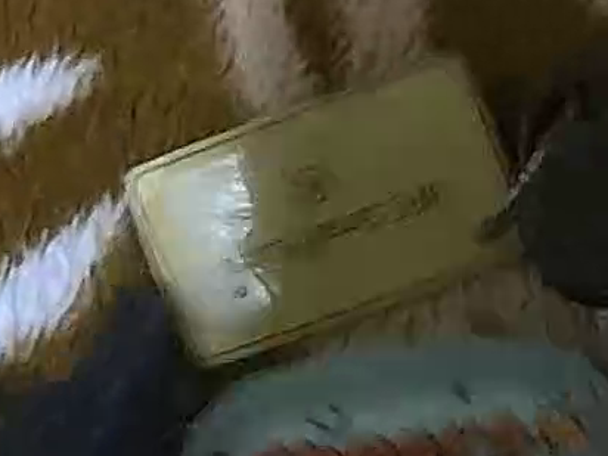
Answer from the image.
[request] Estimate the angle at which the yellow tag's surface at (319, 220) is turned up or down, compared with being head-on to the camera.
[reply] 11 degrees up
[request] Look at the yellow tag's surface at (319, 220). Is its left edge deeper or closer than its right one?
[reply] Deeper
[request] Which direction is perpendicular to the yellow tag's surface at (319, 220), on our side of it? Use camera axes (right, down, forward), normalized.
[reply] x=-0.18, y=-0.19, z=-0.97
